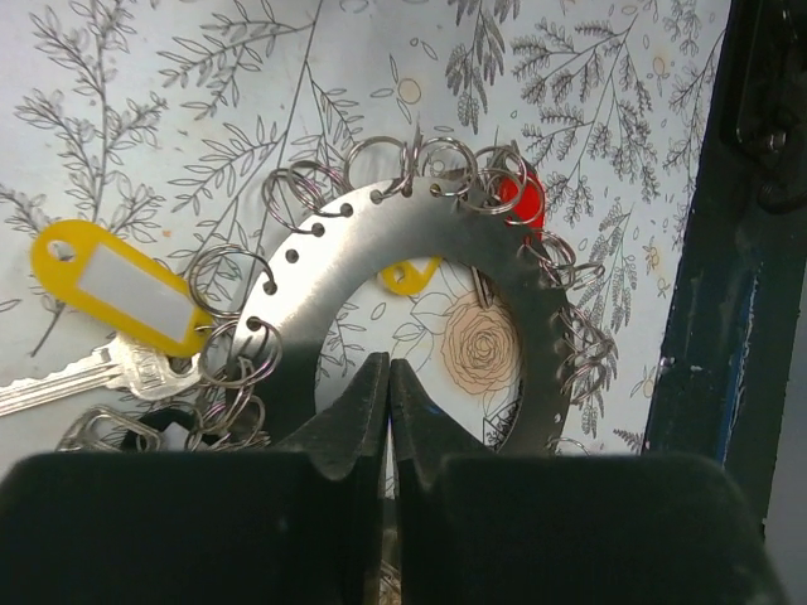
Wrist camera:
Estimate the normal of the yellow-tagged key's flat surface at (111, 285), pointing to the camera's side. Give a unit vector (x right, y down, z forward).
[0.83, -0.22, -0.51]
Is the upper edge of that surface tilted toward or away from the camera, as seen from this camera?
Away.
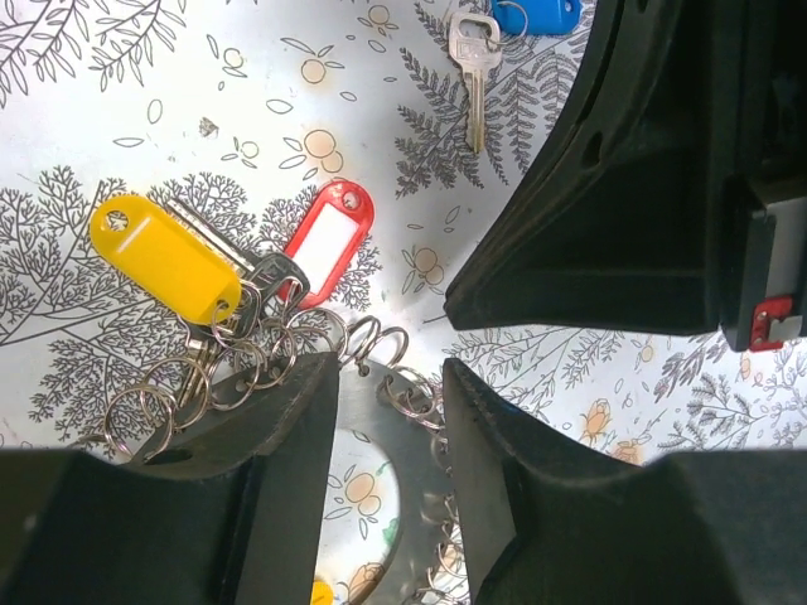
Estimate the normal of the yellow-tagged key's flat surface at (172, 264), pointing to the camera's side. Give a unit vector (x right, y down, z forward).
[0.35, 0.09, -0.93]
